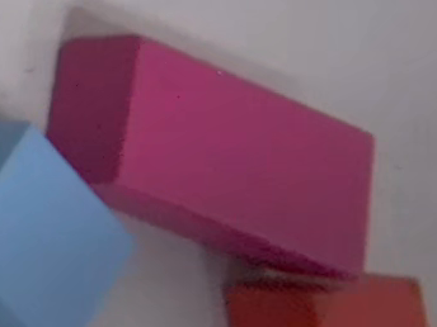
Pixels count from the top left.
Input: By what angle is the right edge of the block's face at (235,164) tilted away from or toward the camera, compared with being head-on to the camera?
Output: away by 56°
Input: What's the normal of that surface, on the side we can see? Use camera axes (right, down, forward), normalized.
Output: (0.82, -0.02, -0.57)
